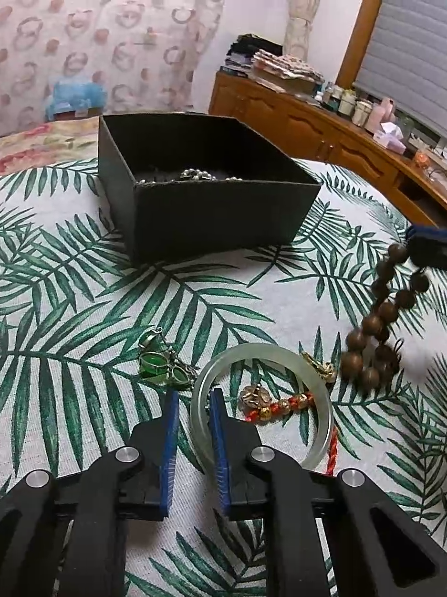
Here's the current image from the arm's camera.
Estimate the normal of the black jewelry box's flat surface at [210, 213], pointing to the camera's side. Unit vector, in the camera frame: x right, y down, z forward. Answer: x=0.43, y=0.77, z=-0.47
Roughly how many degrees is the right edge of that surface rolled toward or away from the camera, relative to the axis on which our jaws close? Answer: away by 22°
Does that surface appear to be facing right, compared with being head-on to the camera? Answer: yes
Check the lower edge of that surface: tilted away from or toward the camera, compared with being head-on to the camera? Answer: away
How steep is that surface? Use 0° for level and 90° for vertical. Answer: 89°
